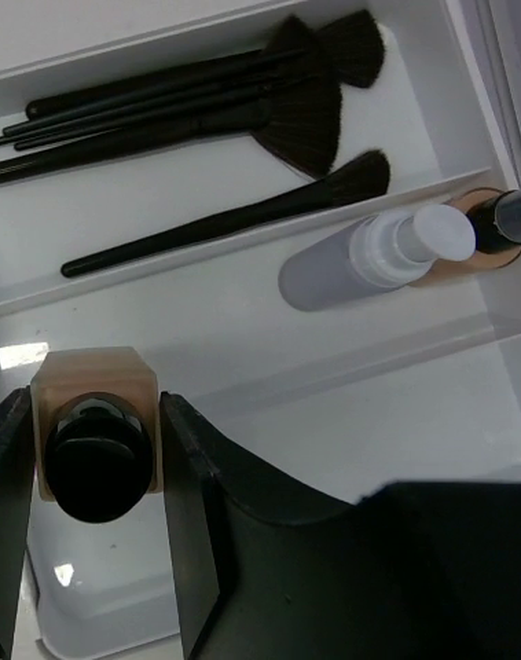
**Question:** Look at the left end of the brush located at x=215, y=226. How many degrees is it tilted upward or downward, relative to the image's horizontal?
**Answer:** down by 17 degrees

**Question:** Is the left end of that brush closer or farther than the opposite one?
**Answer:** closer

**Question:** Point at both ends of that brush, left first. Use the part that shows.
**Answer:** x=61, y=273 and x=391, y=174

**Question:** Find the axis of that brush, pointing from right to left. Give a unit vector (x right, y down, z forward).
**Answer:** x=-0.91, y=0.29, z=-0.30

